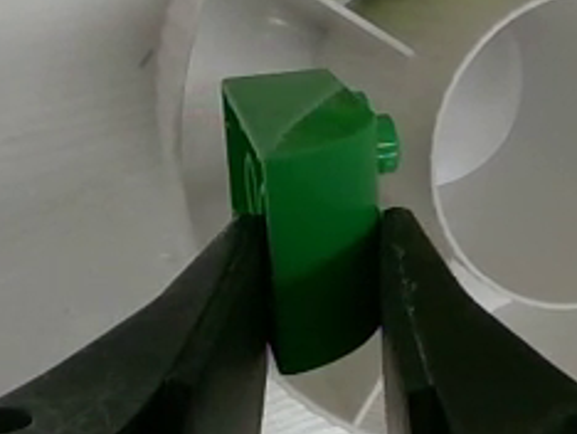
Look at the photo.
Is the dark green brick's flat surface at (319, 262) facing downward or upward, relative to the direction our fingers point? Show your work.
Normal (right, down, forward): x=0.26, y=0.33, z=-0.91
Fingers: x=0.04, y=-0.83, z=0.55
Result: Up
